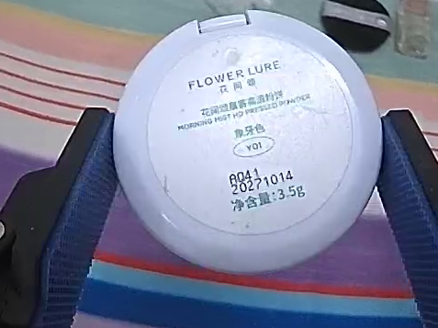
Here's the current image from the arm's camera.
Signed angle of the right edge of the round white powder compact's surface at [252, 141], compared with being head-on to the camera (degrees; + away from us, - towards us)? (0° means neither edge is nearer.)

3

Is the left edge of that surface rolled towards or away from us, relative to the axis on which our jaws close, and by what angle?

1 deg towards us

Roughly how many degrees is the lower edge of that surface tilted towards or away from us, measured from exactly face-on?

10 deg towards us

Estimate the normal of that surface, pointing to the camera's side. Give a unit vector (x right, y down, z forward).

(0.00, -0.13, -0.99)

